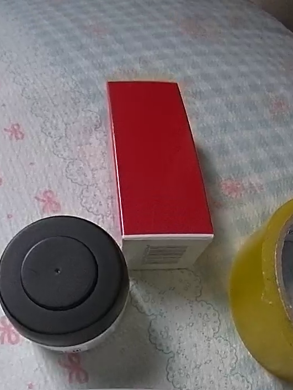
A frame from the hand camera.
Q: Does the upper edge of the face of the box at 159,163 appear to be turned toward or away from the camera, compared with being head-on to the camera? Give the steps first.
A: Normal (right, down, forward): x=0.14, y=-0.51, z=-0.85
Result: Away.
